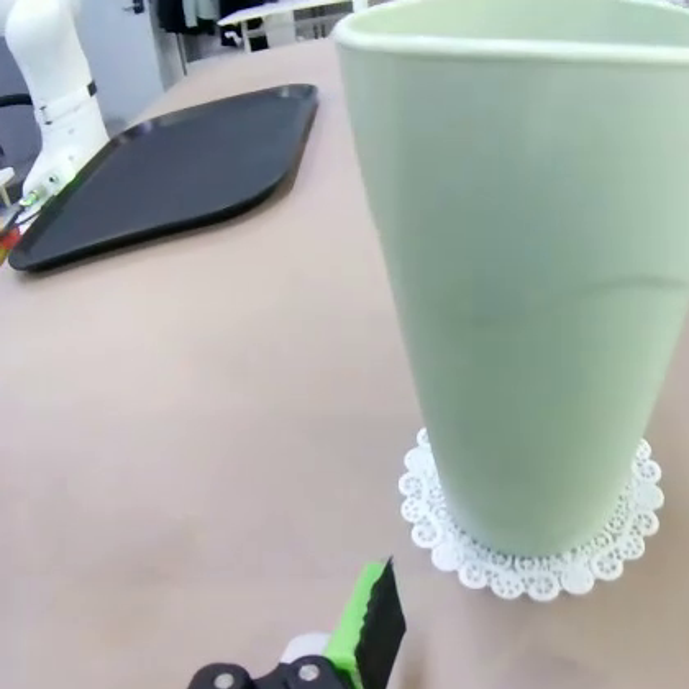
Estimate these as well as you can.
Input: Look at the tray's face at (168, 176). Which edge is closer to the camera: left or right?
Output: the right edge
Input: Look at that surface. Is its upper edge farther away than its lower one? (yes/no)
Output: yes
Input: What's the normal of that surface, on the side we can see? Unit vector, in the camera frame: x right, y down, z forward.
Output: (-0.20, -0.76, -0.62)
